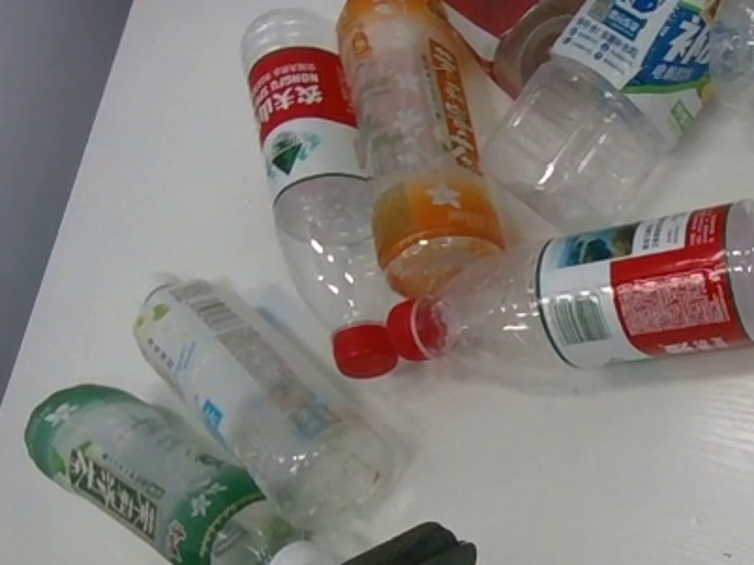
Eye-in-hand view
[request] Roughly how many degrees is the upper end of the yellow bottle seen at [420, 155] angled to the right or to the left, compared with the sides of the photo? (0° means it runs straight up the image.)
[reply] 10° to the left
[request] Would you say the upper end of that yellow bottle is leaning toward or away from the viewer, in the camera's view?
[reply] away from the viewer
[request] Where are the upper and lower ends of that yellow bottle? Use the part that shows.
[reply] [393, 0] and [444, 293]
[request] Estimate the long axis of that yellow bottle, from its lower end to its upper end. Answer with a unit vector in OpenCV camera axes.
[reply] (-0.09, -0.85, 0.52)
